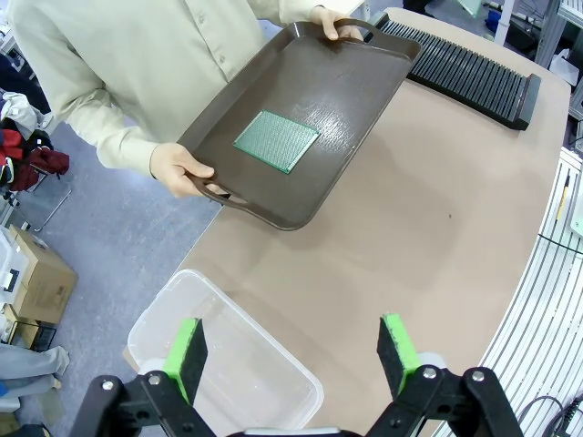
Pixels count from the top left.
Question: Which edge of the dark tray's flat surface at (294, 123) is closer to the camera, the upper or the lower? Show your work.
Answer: Normal (right, down, forward): (-0.30, -0.36, -0.88)
Result: Lower.

